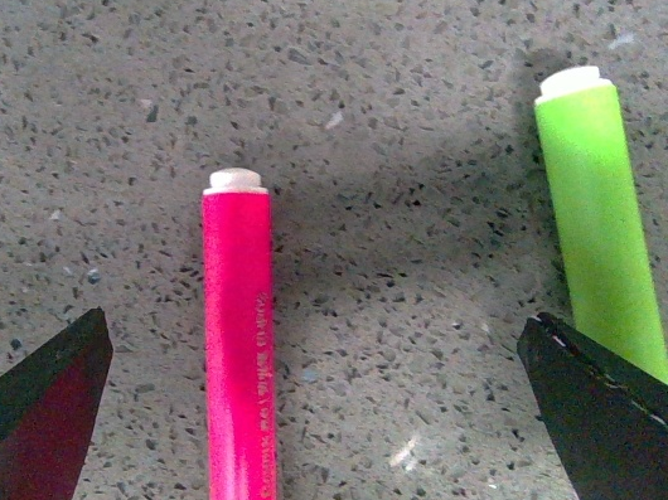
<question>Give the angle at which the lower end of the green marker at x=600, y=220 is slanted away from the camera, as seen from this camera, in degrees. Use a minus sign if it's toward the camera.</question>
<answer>2</answer>
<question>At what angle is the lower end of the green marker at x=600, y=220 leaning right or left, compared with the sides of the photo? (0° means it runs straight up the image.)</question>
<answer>9 deg right</answer>
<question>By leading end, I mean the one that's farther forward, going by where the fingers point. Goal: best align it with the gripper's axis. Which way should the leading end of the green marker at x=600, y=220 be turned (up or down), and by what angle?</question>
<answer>Turn it 56 deg down</answer>
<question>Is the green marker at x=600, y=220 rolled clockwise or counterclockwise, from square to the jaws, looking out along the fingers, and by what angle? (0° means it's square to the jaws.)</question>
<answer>10 deg counterclockwise</answer>
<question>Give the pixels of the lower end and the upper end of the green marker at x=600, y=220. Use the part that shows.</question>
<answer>x=626, y=382 and x=575, y=67</answer>
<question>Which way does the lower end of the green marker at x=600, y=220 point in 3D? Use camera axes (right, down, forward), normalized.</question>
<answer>x=0.12, y=0.99, z=0.03</answer>
